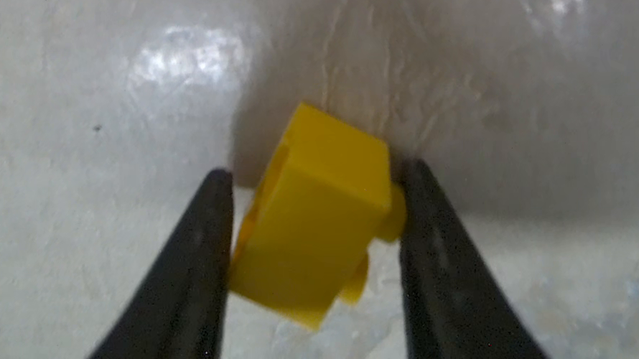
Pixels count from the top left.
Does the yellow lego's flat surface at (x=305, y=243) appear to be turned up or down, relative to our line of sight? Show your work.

Normal (right, down, forward): x=-0.10, y=0.66, z=-0.75
Result: down

